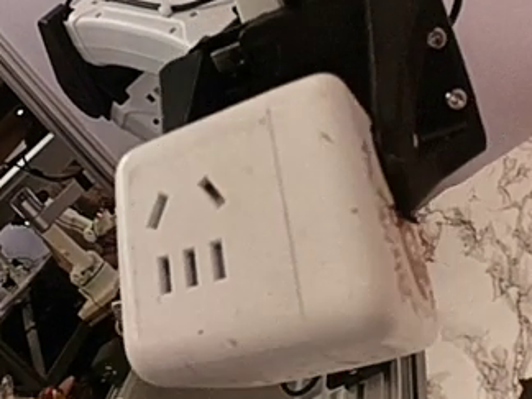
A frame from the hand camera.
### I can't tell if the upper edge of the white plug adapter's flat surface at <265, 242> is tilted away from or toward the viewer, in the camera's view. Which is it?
Away.

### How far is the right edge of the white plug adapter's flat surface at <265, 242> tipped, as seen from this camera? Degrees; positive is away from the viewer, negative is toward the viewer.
-26

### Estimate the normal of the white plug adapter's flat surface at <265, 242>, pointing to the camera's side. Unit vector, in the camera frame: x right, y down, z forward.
x=-0.42, y=-0.28, z=-0.86

